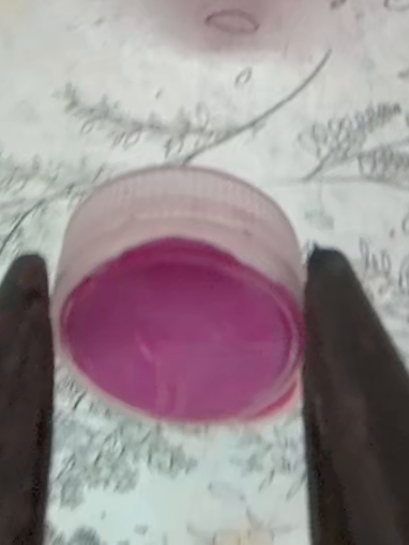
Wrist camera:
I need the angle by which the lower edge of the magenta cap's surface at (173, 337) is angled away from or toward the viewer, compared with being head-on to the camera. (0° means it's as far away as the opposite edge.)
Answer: 47 degrees away from the viewer
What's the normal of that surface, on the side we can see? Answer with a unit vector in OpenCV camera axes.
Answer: (-0.04, 0.68, -0.73)
